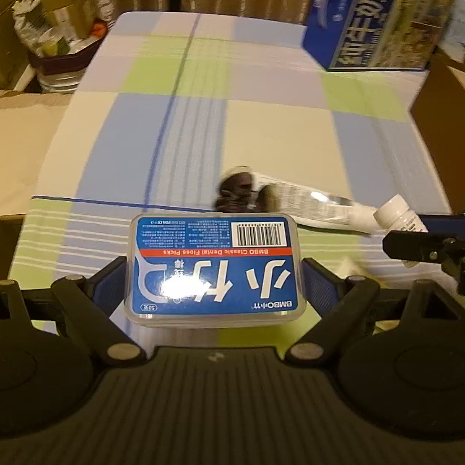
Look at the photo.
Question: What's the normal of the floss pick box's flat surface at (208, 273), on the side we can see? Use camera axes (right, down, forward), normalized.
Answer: x=0.08, y=-0.39, z=-0.92

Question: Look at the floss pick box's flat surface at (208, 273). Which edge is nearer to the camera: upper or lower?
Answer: Lower.

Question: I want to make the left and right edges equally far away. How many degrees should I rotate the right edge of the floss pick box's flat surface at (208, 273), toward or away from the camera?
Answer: Turn it toward the camera by 1°.

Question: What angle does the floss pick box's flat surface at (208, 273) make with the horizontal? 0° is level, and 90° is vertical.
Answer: 5°.

